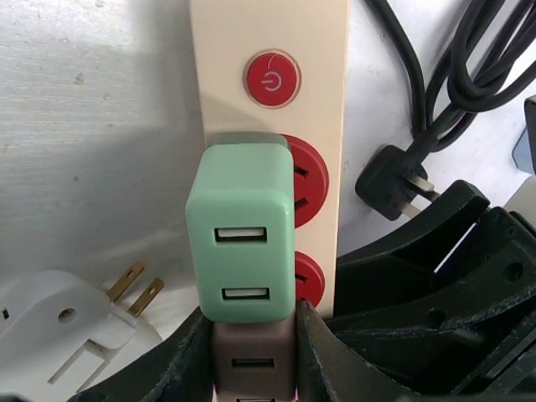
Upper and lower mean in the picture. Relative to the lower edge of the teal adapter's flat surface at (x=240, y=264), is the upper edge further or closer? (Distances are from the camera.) closer
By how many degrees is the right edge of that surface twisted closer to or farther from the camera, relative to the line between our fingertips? 3° farther from the camera
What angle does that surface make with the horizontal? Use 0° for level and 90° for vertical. 37°
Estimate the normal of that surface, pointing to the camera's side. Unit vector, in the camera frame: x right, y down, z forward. x=0.03, y=0.45, z=-0.89
